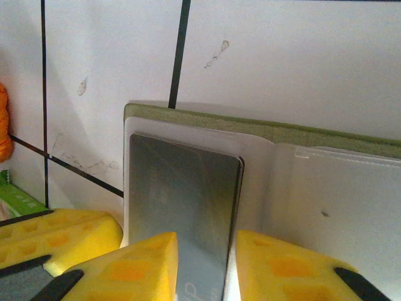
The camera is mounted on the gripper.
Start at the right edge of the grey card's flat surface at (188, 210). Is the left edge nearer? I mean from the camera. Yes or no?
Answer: no
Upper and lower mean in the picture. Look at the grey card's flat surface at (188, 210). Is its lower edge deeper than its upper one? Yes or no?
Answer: yes
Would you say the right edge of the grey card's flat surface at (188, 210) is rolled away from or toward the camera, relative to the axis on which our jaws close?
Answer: toward
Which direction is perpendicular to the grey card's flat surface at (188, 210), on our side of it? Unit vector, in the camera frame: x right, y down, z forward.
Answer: (-0.53, 0.16, -0.83)
